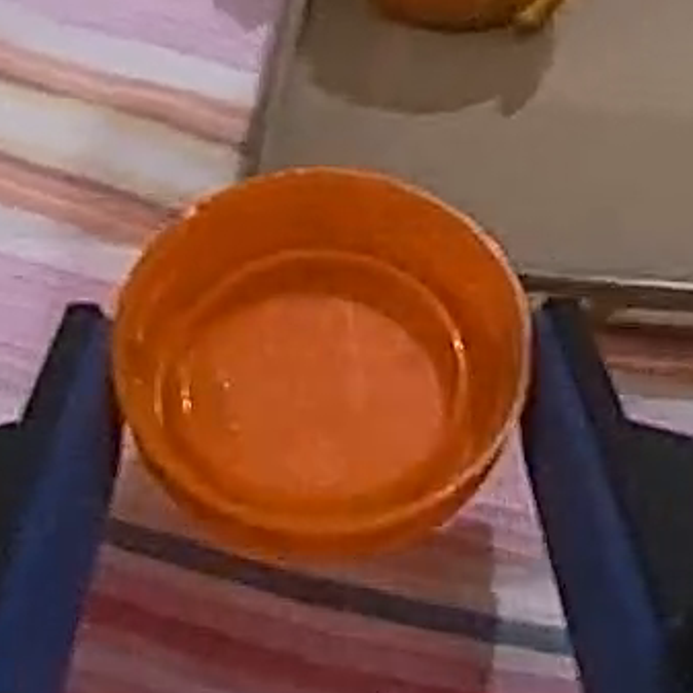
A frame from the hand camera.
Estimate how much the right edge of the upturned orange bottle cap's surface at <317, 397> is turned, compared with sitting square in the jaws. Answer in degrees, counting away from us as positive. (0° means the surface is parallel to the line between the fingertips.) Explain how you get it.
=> Normal (right, down, forward): (-0.02, -0.44, -0.90)
Line between the fingertips: (1.00, 0.00, 0.03)
Result: -2
